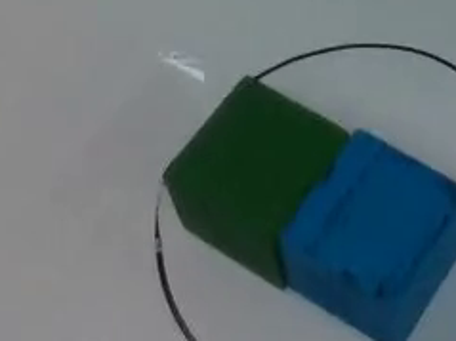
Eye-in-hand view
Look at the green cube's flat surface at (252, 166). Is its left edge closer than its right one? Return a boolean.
false
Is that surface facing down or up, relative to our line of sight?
up
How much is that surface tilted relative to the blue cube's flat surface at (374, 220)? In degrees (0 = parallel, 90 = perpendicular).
1 deg
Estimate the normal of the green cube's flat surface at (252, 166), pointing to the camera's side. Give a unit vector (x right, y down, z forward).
x=-0.17, y=-0.43, z=-0.89
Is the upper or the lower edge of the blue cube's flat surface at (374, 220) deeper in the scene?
the upper edge
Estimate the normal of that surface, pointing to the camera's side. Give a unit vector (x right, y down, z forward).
x=-0.15, y=-0.43, z=-0.89
